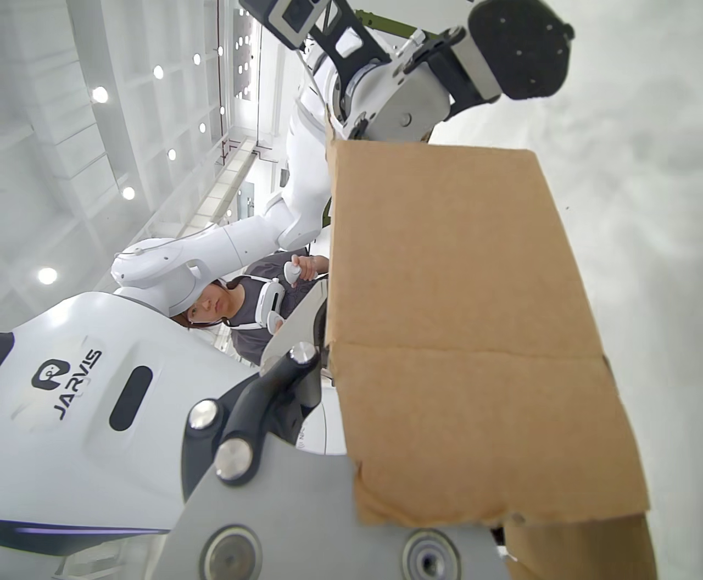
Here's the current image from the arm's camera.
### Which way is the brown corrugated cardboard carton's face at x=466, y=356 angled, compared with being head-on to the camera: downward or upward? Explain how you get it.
Normal (right, down, forward): (0.07, -0.44, -0.90)
Result: up

